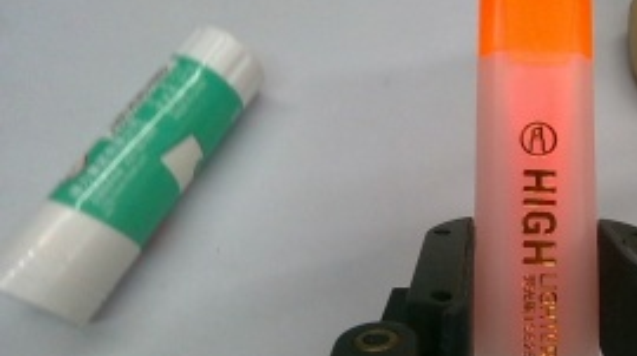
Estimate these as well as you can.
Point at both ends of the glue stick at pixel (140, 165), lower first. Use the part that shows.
(32, 306) and (234, 39)
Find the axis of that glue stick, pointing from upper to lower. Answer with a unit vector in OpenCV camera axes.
[-0.47, 0.81, -0.36]
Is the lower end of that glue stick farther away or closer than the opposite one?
closer
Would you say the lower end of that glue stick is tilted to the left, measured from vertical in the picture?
yes
